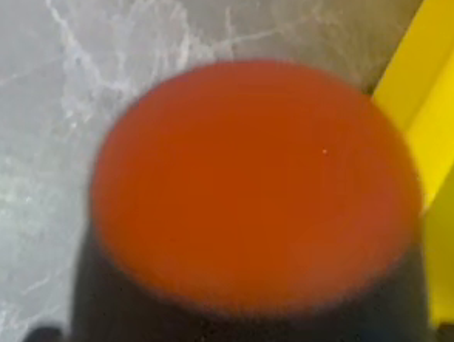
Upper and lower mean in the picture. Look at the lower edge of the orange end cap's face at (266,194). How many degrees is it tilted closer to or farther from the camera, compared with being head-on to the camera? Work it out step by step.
Normal (right, down, forward): (0.01, -0.56, -0.83)
Result: 33 deg closer
